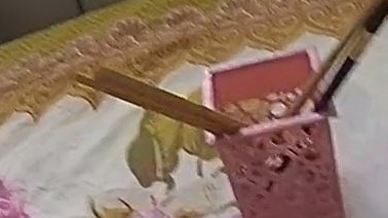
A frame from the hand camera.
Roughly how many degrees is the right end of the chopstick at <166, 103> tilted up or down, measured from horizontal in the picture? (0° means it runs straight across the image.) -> down by 21°
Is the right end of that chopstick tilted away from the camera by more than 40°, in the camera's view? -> yes
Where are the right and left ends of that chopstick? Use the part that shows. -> <240, 131> and <92, 75>
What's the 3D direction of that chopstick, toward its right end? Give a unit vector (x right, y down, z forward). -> (0.60, 0.23, 0.77)
